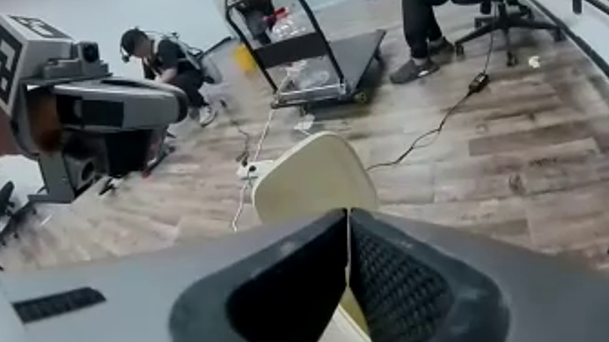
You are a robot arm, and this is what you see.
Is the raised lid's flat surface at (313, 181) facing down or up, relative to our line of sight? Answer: down
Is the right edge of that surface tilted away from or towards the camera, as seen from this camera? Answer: away
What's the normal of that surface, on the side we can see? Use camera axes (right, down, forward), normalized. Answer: [0.41, 0.37, -0.83]
